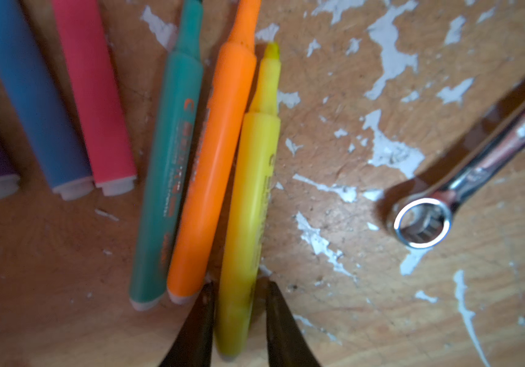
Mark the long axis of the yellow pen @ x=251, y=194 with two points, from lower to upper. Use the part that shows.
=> x=226, y=359 and x=274, y=42
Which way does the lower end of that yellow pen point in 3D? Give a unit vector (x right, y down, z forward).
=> [-0.16, 0.98, 0.07]
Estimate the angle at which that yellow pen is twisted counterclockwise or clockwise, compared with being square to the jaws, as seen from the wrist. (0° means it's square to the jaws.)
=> 10 deg clockwise
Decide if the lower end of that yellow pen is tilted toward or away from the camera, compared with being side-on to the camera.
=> Away
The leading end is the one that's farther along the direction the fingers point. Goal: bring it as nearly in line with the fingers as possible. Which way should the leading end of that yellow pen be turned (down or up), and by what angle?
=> Turn it 67 deg down
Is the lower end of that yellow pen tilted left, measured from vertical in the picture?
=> Yes
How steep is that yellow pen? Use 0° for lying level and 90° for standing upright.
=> 3 deg
